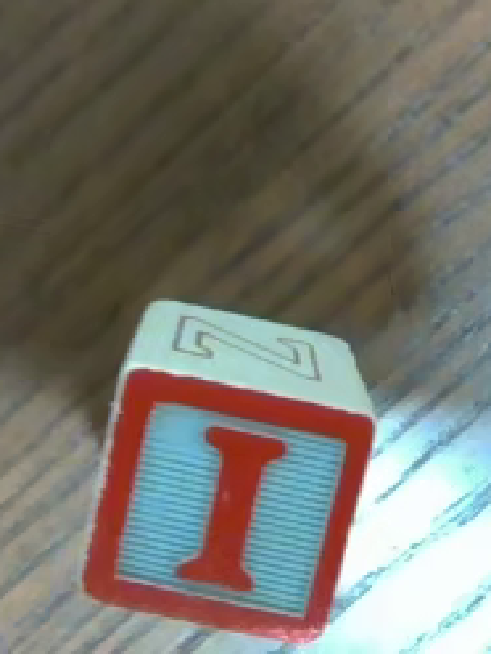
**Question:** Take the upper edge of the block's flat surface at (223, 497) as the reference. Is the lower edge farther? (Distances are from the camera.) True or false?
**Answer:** True.

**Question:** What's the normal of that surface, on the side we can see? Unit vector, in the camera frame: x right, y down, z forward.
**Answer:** (0.01, 0.27, -0.96)

